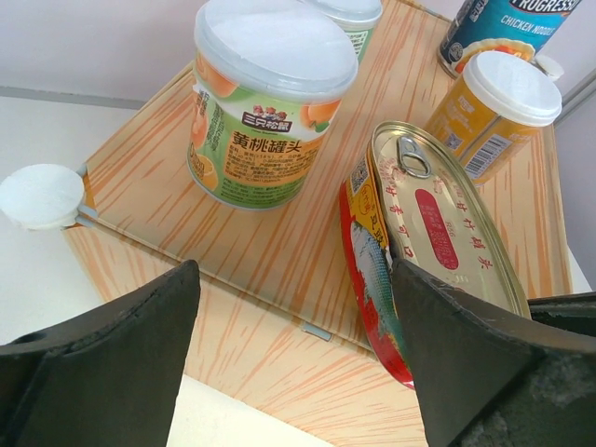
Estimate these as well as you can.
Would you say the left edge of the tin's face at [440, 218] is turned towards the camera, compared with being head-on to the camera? yes
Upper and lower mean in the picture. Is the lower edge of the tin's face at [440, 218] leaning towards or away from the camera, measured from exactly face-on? towards
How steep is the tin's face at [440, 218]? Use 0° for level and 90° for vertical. 1°
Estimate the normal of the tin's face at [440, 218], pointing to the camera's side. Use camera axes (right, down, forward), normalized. (0.29, -0.55, -0.78)
